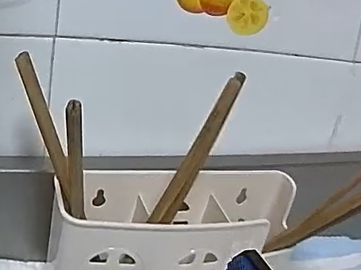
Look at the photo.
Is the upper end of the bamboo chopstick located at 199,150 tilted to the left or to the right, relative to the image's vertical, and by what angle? To the right by 29 degrees
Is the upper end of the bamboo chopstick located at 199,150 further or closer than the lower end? Closer
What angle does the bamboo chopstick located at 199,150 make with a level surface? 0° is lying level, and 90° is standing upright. 76 degrees
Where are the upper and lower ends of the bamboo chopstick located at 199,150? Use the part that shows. 240,72 and 155,226
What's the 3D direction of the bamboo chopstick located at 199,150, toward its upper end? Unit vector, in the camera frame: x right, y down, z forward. [0.44, -0.82, -0.36]
